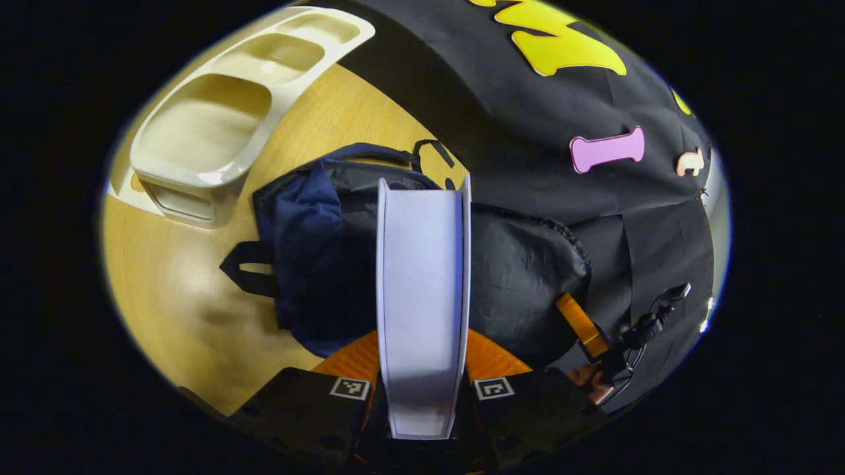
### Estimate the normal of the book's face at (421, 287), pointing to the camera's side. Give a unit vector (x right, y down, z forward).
(0.02, -0.10, -0.99)

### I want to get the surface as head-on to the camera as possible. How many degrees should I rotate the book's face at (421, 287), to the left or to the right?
turn it left by 1°

